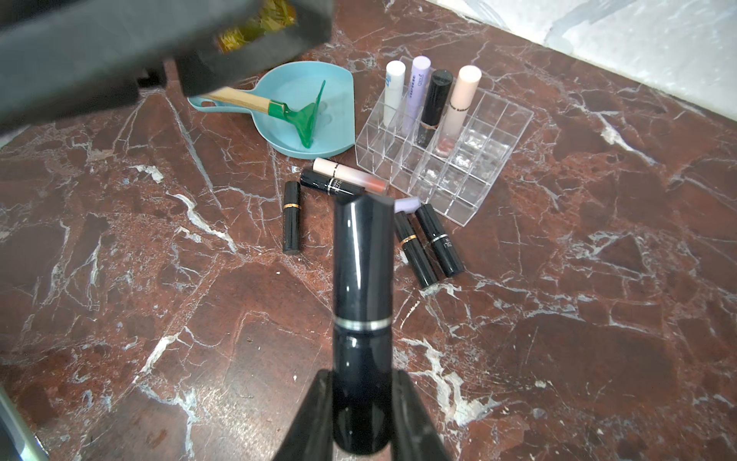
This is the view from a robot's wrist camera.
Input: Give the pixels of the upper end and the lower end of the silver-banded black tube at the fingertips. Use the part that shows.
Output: (362, 194) and (362, 454)
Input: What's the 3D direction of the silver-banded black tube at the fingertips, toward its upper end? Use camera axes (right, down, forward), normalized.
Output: [0.00, -1.00, 0.01]
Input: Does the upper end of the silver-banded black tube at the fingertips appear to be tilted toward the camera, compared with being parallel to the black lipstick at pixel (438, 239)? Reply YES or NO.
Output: YES
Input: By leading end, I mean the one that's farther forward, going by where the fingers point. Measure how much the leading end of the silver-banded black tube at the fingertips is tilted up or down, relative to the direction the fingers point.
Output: Up by 63 degrees.
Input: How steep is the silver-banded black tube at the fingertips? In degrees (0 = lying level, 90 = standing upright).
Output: 22 degrees.
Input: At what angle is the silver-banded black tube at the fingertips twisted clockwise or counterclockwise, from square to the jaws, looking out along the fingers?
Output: Counterclockwise by 1 degree.
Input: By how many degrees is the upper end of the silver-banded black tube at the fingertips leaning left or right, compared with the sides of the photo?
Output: 0 degrees.
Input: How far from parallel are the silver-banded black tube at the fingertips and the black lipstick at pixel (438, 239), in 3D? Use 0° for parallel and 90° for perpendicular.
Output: 31 degrees.
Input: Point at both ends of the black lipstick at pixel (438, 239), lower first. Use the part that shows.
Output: (456, 274) and (421, 205)
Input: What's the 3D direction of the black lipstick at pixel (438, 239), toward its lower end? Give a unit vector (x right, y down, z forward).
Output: [0.37, 0.85, -0.37]
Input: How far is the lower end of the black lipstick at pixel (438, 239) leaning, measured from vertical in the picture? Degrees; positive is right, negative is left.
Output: 27
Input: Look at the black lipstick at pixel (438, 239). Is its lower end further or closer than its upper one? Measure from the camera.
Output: Closer.
